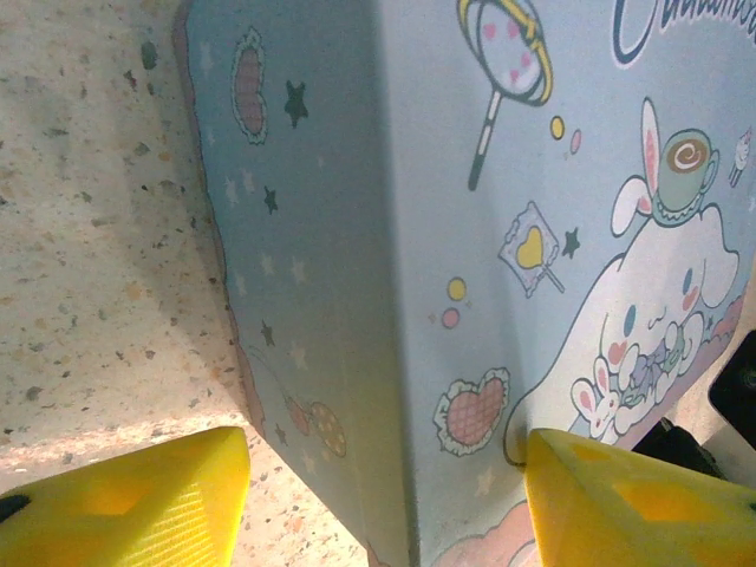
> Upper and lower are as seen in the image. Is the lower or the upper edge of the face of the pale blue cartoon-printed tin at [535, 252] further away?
lower
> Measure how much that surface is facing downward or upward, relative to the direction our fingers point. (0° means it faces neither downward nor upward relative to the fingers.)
11 degrees up
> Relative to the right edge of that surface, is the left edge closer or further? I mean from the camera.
closer
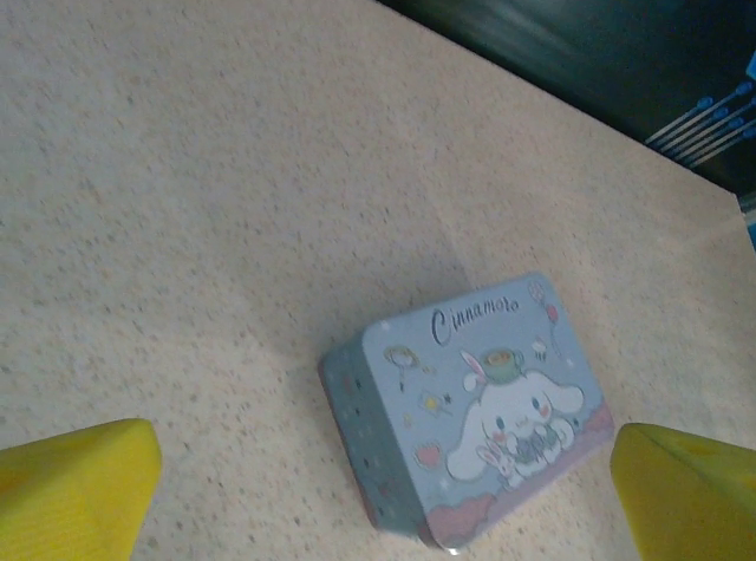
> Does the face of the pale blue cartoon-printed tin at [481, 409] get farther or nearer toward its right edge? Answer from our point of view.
farther
